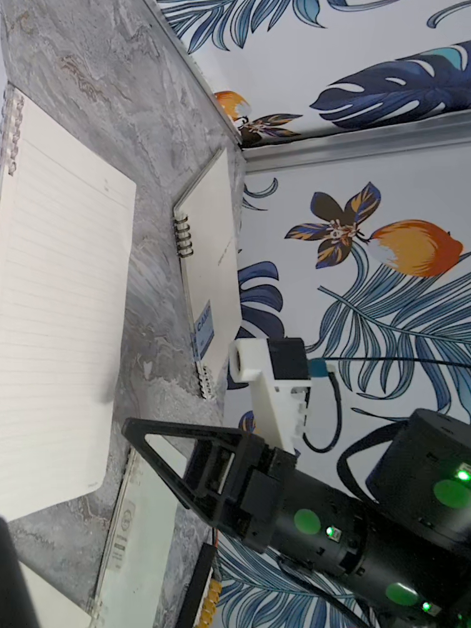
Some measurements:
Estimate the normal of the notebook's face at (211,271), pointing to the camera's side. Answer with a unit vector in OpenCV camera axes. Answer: x=0.97, y=0.07, z=-0.24
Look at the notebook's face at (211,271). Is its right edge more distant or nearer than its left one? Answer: more distant
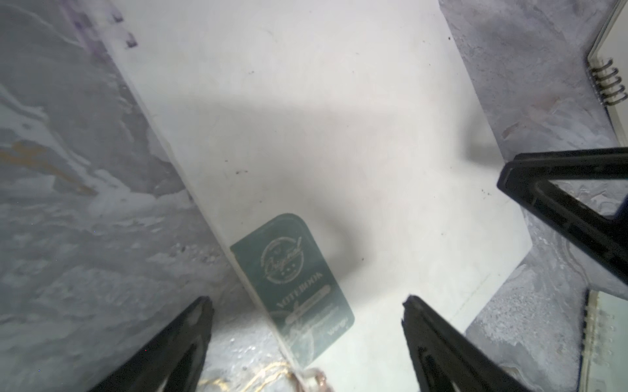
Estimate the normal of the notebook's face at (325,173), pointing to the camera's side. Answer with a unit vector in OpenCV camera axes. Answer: x=0.36, y=0.03, z=-0.93
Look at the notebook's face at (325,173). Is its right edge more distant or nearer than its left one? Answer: more distant
